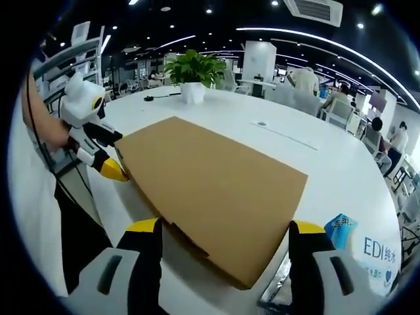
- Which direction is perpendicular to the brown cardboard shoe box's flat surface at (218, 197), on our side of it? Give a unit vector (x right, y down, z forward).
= x=-0.01, y=-0.79, z=-0.61
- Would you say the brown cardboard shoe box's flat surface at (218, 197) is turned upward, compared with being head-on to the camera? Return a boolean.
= true
